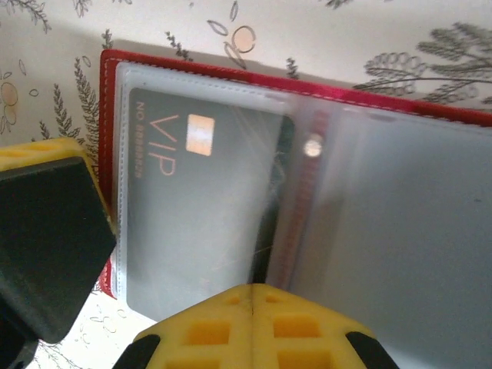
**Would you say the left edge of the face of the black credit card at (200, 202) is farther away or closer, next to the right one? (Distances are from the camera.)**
farther away

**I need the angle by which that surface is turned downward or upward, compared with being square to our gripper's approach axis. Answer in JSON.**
{"direction": "up", "degrees": 11}

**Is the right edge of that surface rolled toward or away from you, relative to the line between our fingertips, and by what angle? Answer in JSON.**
{"direction": "toward", "degrees": 23}

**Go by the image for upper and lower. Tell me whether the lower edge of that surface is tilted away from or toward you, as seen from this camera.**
away

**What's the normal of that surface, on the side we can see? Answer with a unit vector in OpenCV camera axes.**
(-0.40, 0.23, -0.89)

